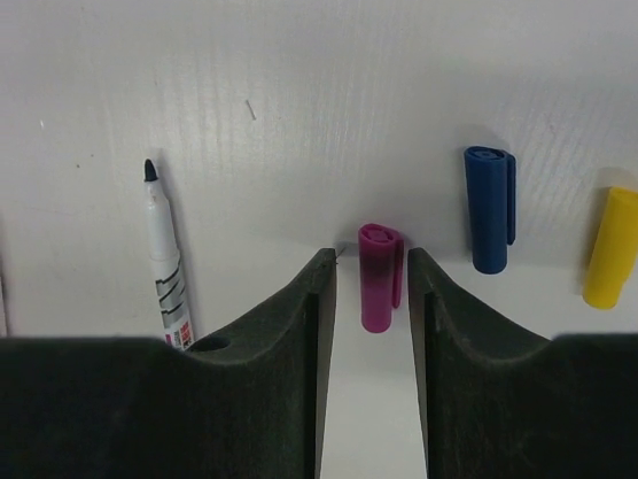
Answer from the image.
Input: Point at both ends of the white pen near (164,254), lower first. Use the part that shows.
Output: (180,349) and (148,159)
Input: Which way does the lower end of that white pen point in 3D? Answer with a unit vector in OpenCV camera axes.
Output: [-0.03, 0.84, 0.55]
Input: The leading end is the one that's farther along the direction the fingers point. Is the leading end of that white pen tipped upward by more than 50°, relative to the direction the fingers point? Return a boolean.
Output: True
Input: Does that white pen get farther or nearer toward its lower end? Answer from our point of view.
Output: Farther
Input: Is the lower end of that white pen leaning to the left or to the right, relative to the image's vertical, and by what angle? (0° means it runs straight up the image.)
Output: To the right by 10°
